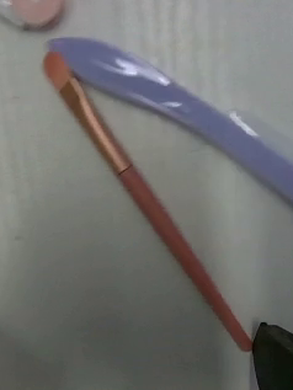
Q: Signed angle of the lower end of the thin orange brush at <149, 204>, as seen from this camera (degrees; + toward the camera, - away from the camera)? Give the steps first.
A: Ends: lower <250, 350>; upper <45, 54>
Axis, upper to lower (right, down, forward): (0.57, 0.82, 0.04)
Result: -4
